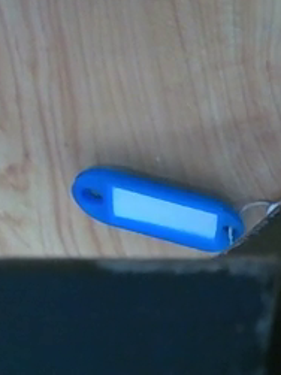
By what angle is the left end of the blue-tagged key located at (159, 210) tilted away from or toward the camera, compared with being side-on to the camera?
10 degrees away.

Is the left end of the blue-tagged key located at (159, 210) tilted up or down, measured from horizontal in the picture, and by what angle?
18 degrees up.

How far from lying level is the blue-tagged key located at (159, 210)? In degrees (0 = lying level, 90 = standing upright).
1 degree.

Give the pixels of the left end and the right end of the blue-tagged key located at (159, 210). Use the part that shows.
(73, 182) and (241, 237)

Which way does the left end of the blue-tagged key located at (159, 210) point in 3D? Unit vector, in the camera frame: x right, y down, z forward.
(-0.92, -0.33, 0.21)

